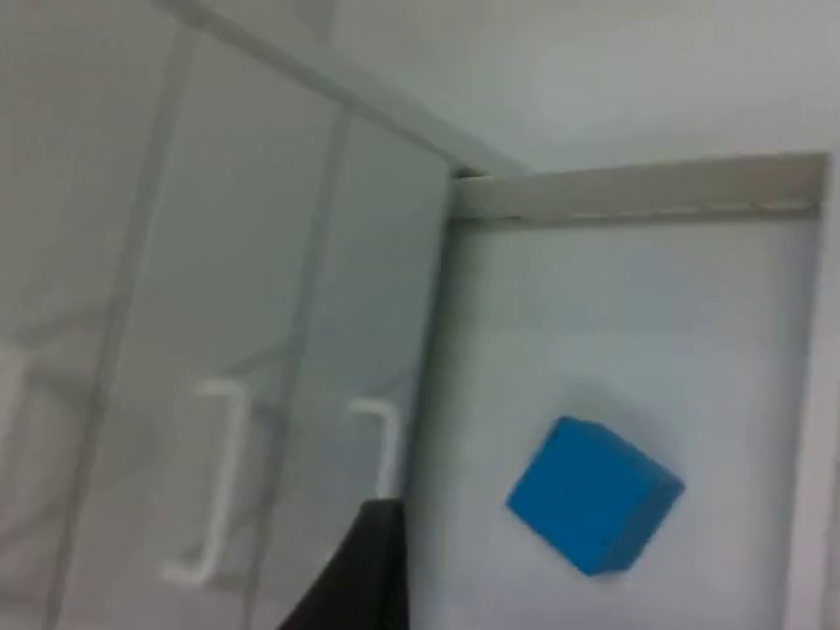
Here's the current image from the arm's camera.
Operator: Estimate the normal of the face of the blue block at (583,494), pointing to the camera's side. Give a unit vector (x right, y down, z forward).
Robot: (-0.63, -0.21, -0.75)
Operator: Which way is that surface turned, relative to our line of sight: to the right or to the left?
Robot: to the left
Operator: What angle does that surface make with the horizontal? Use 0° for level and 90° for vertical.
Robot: 4 deg
